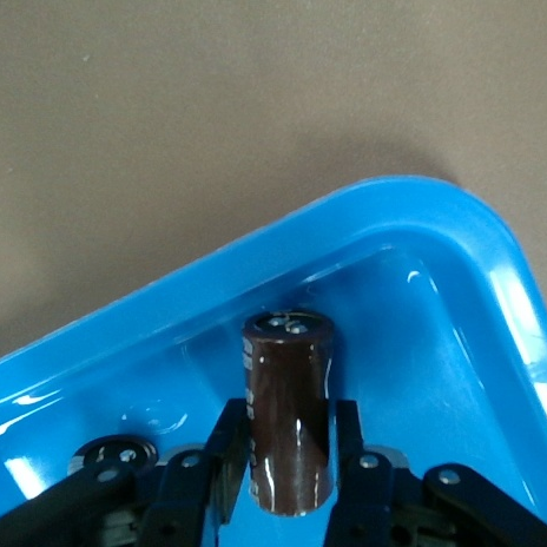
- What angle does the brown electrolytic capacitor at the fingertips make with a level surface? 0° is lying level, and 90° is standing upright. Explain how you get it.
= Ends: upper (284, 312); lower (289, 517)
Axis, lower to upper (right, down, forward): (-0.03, -0.99, -0.17)
Up: (-0.21, 0.23, -0.95)
Result: 3°.
